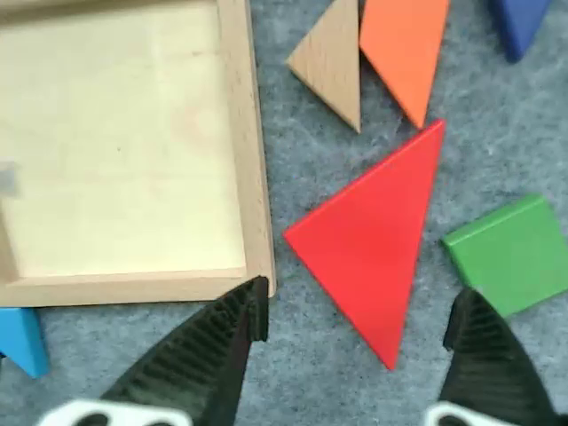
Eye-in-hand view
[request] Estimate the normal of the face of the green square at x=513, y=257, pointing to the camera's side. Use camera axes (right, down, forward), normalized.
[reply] [-0.16, 0.20, -0.97]
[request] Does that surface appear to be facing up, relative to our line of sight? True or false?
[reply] False.
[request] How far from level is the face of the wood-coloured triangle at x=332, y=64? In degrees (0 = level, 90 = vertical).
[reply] 3°.
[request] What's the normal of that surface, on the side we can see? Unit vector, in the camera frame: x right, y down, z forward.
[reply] [-0.19, 0.20, -0.96]
